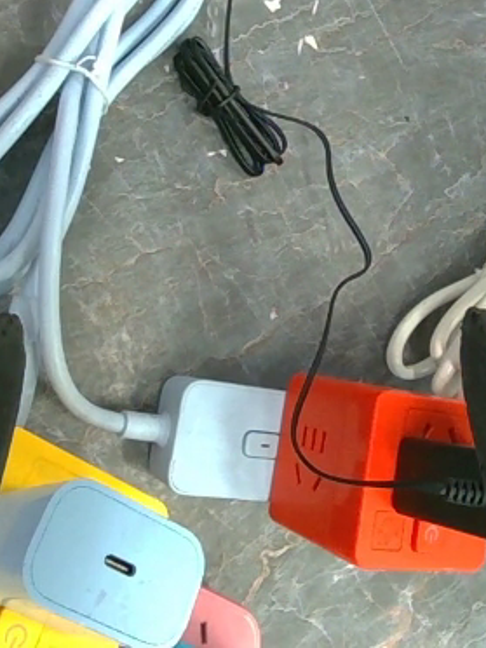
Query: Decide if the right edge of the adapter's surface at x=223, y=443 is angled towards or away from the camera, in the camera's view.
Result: away
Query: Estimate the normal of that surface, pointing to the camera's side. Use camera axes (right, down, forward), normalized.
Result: x=0.42, y=0.04, z=-0.91
